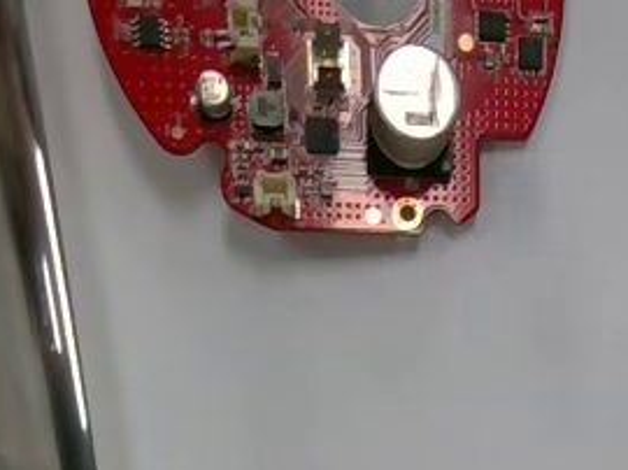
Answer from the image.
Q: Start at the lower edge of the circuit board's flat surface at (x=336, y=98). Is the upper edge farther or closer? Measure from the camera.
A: Farther.
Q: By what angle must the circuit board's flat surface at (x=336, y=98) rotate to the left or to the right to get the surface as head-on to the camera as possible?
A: Turn it left by 3°.
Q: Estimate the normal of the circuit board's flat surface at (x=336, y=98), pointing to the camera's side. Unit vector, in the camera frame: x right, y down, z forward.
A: (0.02, -0.25, -0.97)
